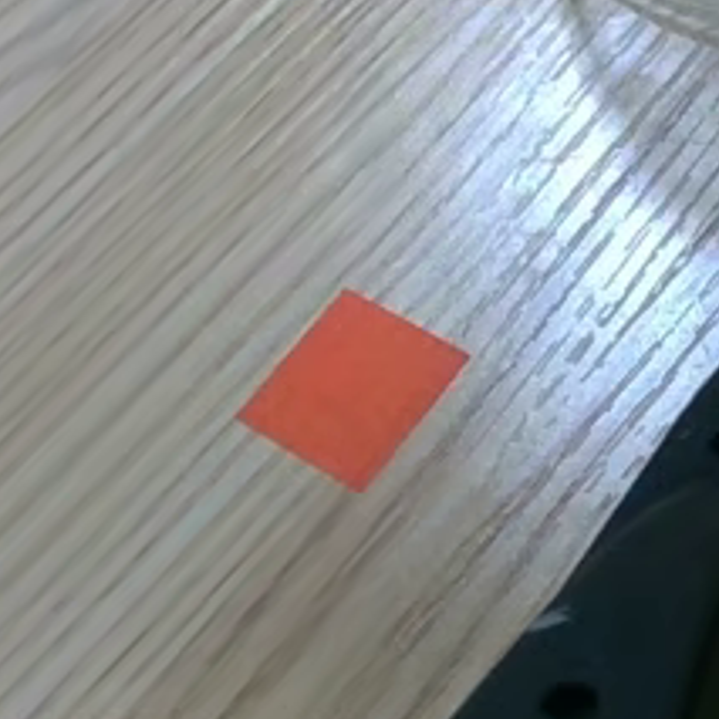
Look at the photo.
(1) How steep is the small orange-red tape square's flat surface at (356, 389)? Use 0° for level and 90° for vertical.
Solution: 0 deg.
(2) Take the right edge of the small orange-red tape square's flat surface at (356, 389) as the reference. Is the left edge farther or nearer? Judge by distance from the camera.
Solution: Farther.
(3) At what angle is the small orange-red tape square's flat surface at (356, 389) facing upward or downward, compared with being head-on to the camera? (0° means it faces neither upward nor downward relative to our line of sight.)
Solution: Up by 24 deg.
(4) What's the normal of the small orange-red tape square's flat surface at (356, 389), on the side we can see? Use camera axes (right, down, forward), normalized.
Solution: x=-0.38, y=-0.40, z=-0.83
